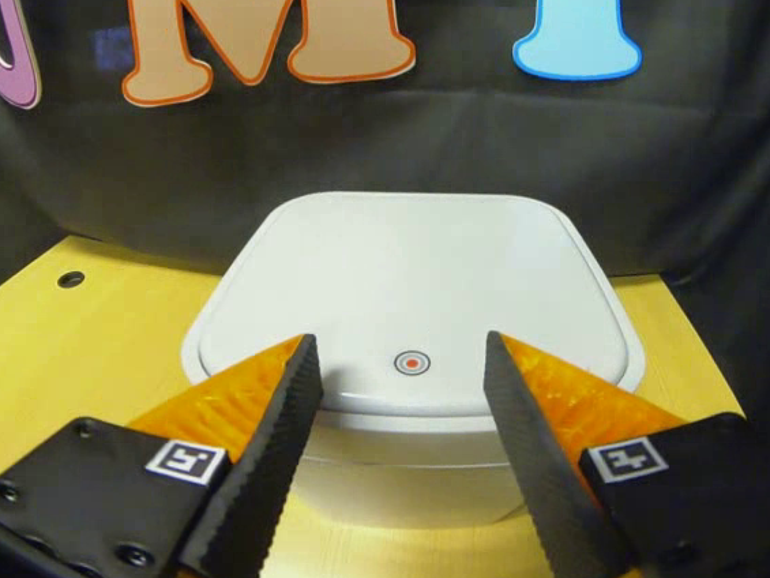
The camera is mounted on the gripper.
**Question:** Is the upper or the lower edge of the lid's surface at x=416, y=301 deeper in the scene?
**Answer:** Upper.

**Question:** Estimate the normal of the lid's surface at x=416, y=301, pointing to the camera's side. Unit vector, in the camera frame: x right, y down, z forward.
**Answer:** [-0.02, -0.74, -0.68]

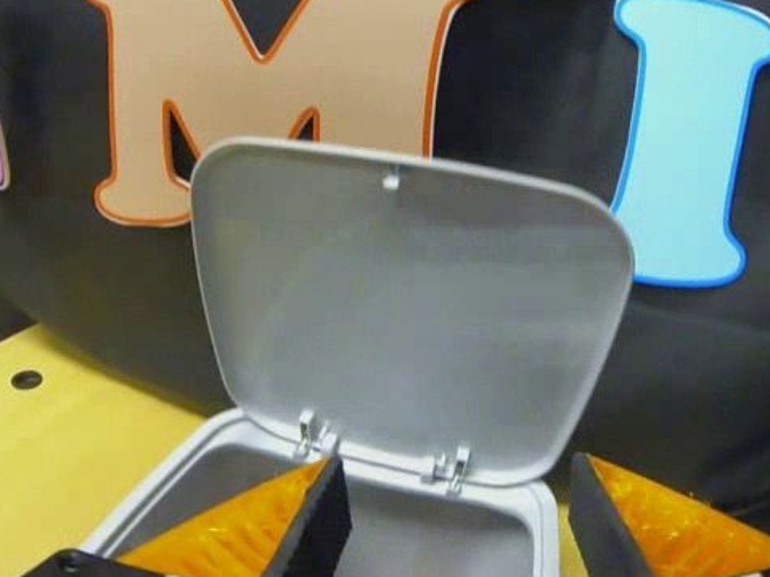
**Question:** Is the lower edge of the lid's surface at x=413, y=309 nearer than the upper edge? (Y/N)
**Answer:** N

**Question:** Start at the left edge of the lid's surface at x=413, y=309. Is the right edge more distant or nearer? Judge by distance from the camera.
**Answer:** Nearer.

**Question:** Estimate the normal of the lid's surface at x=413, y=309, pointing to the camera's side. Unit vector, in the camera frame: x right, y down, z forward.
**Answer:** [-0.29, 0.44, -0.85]

